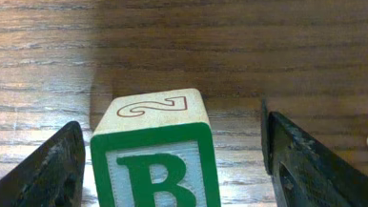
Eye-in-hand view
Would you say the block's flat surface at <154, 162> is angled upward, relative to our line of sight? no
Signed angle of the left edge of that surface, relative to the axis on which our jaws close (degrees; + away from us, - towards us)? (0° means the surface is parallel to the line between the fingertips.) 0
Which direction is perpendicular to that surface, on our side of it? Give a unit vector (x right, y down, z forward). (0.04, 0.30, -0.95)
